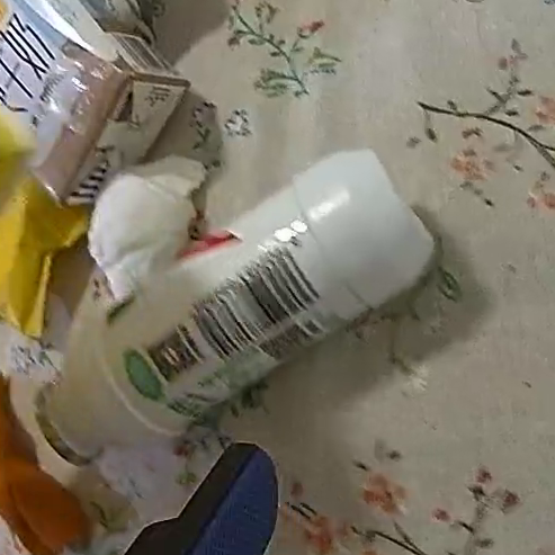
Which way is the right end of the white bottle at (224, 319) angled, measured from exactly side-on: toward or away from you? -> toward
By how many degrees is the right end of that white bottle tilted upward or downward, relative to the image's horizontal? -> up by 34 degrees
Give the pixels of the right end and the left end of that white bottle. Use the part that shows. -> (408, 200) and (46, 443)
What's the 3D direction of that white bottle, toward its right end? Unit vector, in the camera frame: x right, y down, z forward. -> [0.79, -0.51, -0.33]
